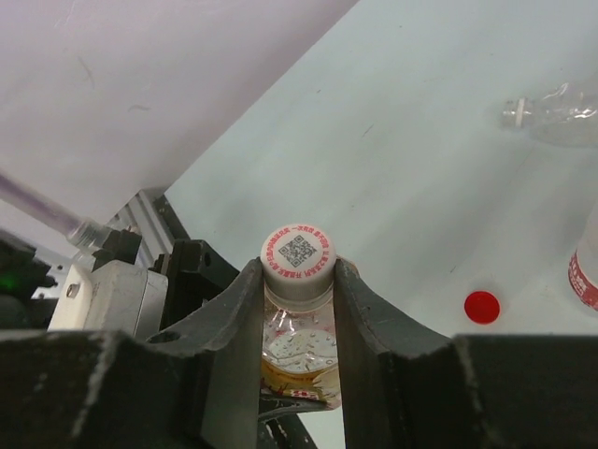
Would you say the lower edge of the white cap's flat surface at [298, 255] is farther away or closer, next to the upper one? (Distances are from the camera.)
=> closer
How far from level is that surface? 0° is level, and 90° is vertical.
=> 26 deg
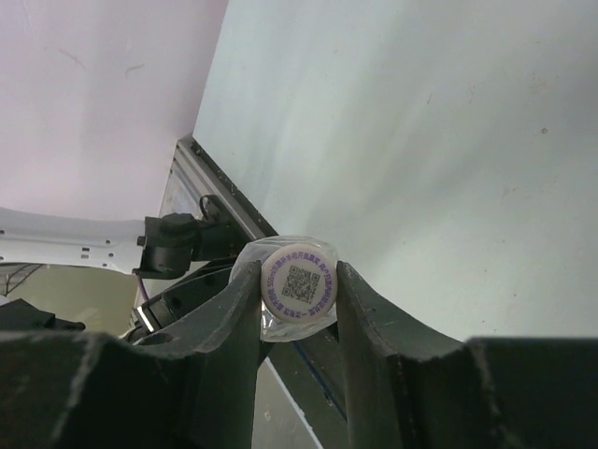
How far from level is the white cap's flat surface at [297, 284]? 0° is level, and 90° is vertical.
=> 53 deg
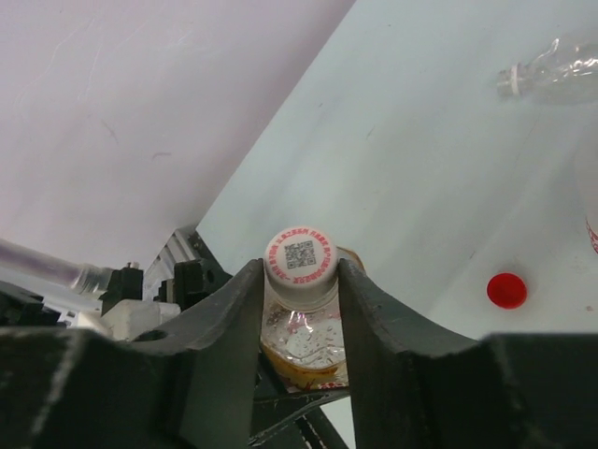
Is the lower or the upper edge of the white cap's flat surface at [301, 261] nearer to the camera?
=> lower
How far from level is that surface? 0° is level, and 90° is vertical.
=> 32 deg
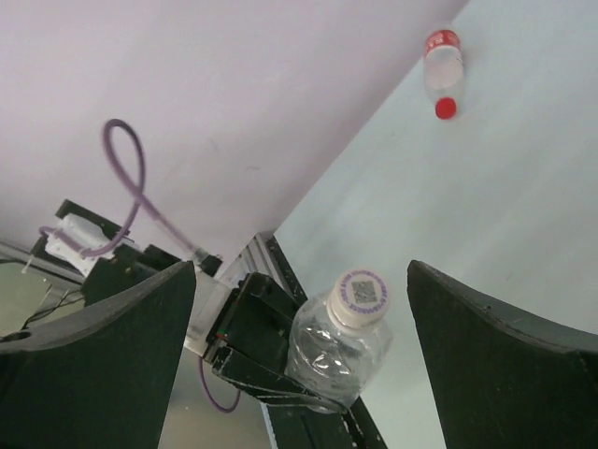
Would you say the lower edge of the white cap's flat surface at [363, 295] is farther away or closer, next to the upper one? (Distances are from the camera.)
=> closer
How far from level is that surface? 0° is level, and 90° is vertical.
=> 55 deg
